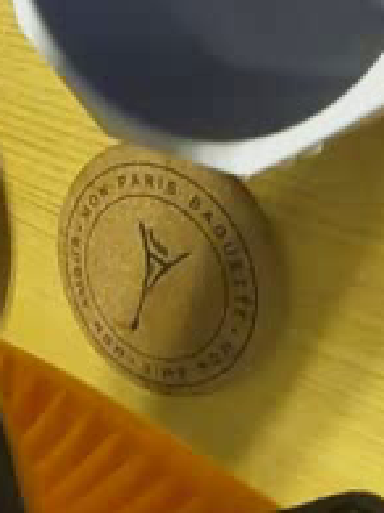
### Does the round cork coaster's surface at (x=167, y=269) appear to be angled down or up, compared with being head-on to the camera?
down

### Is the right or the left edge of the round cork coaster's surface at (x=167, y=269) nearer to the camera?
right

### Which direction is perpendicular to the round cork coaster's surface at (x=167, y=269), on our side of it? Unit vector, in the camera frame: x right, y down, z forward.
x=-0.64, y=0.32, z=-0.70

